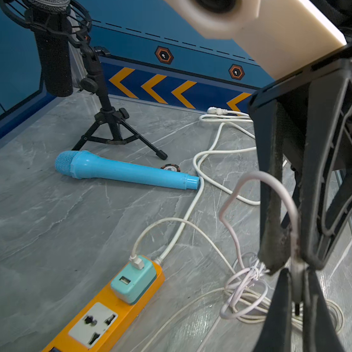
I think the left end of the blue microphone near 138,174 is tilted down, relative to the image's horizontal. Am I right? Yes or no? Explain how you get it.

Ends: left 55,160; right 199,184
Result: no

